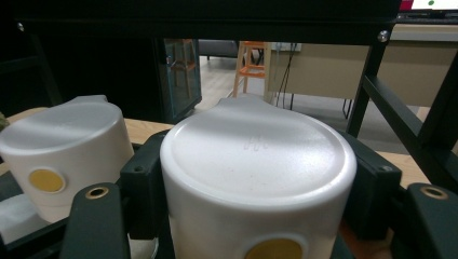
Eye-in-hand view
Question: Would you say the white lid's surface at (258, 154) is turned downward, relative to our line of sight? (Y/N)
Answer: N

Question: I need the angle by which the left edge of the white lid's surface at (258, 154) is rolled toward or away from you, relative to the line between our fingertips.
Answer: 2 degrees away from me

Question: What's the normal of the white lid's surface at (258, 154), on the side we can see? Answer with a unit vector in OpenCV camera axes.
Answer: x=-0.02, y=-0.86, z=-0.50

